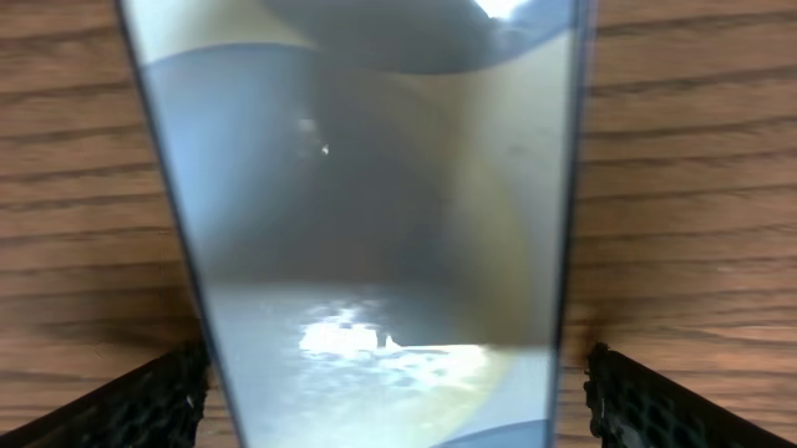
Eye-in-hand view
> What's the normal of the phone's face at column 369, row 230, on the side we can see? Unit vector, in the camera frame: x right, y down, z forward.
x=0.03, y=0.34, z=-0.94
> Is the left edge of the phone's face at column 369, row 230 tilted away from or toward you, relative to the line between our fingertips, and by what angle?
2° toward
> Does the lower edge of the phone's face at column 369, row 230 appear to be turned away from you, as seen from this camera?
yes
